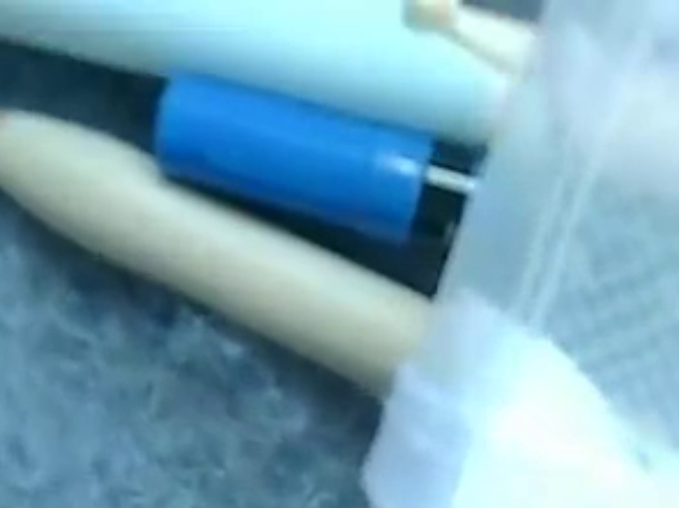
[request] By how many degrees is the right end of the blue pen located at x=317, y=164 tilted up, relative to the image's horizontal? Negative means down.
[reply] -15
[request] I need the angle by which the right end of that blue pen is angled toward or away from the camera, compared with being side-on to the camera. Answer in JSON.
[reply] {"direction": "toward", "degrees": 14}
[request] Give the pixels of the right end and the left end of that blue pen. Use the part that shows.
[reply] x=468, y=206 and x=156, y=119
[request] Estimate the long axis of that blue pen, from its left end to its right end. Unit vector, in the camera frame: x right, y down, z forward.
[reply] [0.95, 0.24, -0.21]
